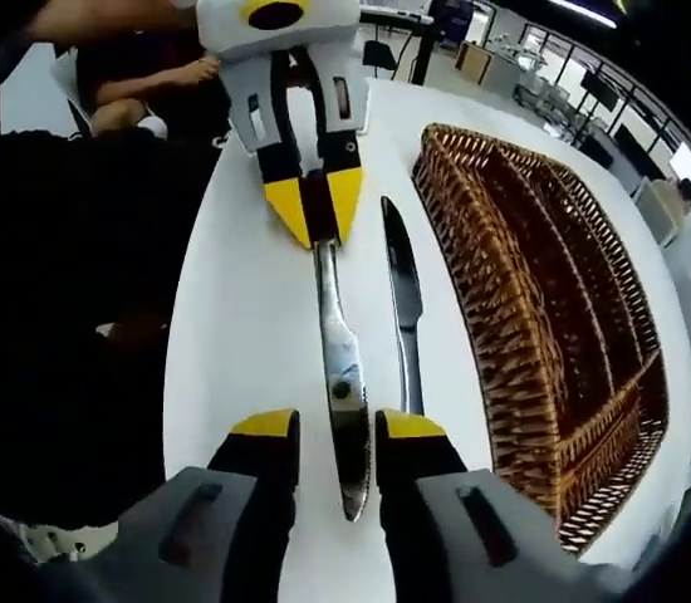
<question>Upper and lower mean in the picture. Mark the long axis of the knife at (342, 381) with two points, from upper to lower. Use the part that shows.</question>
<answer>(321, 241) and (364, 519)</answer>
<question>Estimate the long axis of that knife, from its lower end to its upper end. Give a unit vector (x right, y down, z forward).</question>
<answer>(-0.16, -0.89, 0.42)</answer>
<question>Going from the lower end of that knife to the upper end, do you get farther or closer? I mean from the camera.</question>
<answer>farther</answer>
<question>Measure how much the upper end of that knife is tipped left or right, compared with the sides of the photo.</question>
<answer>9 degrees left</answer>
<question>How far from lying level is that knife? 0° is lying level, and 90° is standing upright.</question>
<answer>1 degree</answer>
